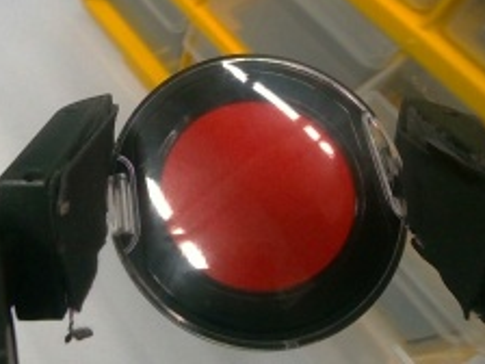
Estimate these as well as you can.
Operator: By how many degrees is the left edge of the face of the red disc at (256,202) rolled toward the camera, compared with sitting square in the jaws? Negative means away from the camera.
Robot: -3
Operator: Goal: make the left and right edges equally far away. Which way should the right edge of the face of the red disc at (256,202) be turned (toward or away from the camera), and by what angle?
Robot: turn it 3° toward the camera
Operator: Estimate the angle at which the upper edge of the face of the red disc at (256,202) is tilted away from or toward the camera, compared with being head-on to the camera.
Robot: 17° away from the camera
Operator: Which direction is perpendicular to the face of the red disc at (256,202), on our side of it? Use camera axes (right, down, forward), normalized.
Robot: x=0.03, y=-0.33, z=-0.94
